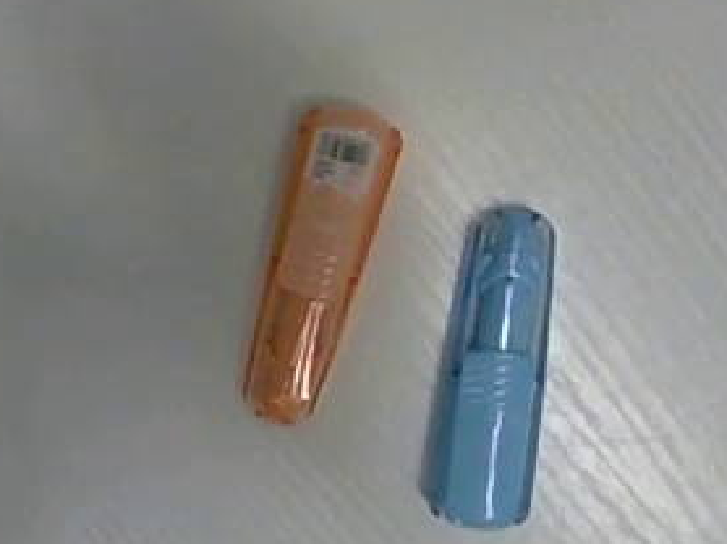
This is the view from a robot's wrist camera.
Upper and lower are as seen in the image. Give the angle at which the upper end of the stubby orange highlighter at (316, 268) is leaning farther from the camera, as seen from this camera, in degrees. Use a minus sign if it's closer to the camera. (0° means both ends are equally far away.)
-8

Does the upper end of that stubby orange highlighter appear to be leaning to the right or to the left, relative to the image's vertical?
to the right

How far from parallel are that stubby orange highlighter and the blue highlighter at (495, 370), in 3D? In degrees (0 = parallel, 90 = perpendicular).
12°

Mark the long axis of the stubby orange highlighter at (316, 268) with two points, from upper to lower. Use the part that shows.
(359, 106) and (275, 421)

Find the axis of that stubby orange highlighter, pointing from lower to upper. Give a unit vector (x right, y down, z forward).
x=0.26, y=-0.96, z=-0.13

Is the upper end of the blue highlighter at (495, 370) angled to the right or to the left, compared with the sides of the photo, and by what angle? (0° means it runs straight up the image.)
to the right by 7°

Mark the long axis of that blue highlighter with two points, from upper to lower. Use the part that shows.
(514, 207) and (477, 528)

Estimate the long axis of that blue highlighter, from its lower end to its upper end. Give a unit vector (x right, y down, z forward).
x=0.07, y=-1.00, z=-0.02

